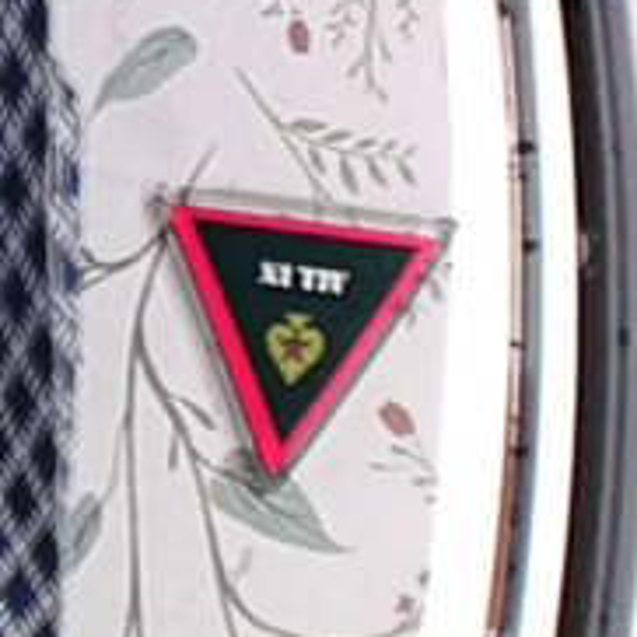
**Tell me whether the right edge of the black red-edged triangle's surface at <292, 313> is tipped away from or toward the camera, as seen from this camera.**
Away from the camera.

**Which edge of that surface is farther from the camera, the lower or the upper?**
The upper edge.

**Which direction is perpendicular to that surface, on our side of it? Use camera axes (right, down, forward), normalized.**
x=0.21, y=-0.21, z=-0.95

